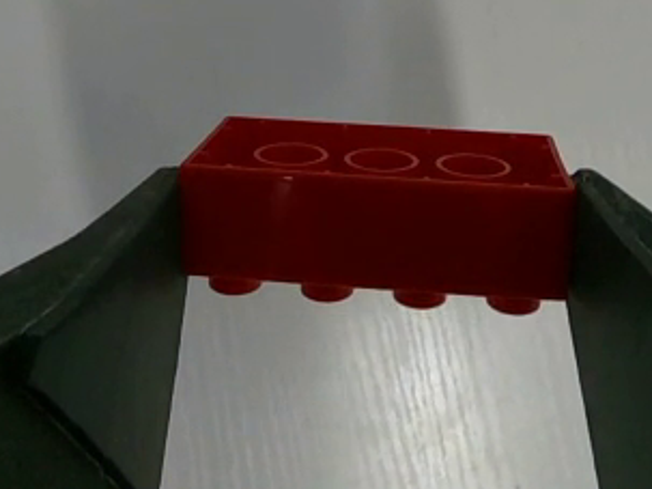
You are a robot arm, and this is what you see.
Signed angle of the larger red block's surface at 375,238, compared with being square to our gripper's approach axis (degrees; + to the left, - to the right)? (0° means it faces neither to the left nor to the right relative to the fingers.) 4
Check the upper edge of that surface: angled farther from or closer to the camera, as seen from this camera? Closer.
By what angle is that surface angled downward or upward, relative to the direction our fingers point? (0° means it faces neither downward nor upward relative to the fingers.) Up by 36 deg.
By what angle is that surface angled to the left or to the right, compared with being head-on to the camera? Left by 5 deg.
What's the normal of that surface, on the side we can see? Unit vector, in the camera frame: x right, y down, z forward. x=-0.13, y=0.42, z=-0.90
